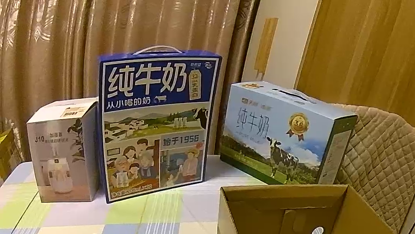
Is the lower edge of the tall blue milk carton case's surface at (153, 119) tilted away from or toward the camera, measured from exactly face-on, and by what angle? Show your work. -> Normal (right, down, forward): [0.39, 0.31, -0.87]
Result: 18° away
